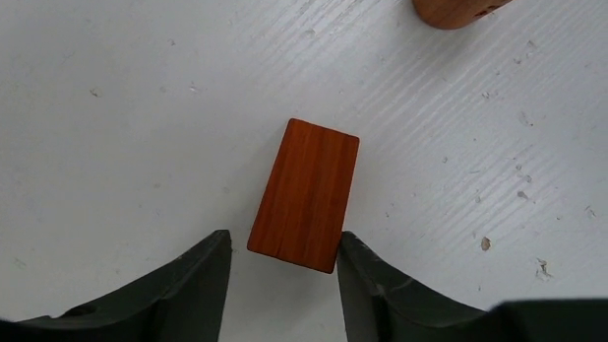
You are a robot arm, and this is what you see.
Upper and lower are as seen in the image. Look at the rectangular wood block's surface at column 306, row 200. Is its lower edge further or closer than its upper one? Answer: Closer.
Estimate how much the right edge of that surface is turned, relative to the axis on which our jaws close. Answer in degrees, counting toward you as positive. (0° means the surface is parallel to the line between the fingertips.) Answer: -10
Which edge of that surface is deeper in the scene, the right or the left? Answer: Right.
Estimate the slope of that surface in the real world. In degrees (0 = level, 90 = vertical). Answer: 31 degrees.
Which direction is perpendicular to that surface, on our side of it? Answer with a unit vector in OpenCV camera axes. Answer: x=0.19, y=-0.30, z=-0.93
